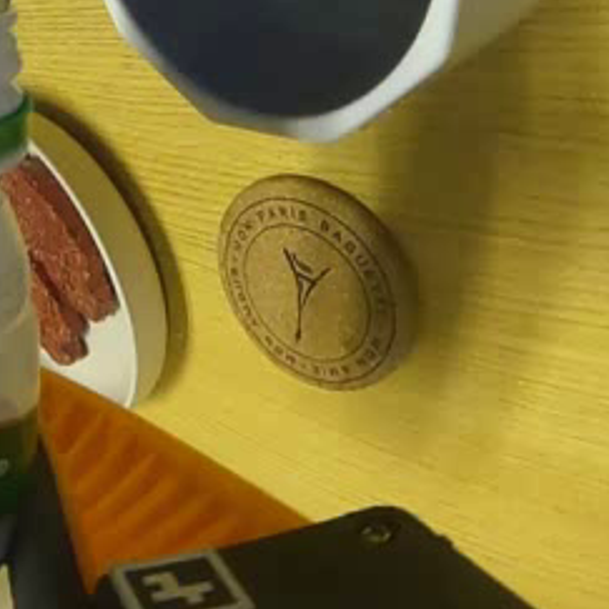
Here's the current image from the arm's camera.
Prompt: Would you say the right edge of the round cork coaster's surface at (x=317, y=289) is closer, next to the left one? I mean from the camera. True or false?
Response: true

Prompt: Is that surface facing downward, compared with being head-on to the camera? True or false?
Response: true

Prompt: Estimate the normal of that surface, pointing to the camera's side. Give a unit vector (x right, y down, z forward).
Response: (-0.68, 0.40, -0.61)

